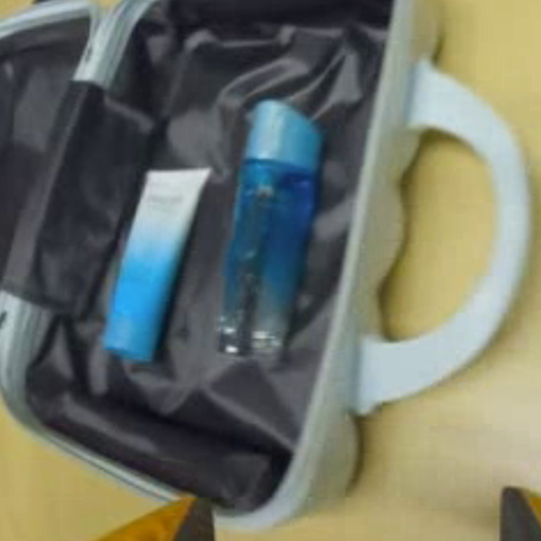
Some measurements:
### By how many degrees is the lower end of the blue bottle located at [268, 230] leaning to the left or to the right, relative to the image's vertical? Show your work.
Ends: lower [249, 357]; upper [288, 104]
Result: To the left by 9 deg

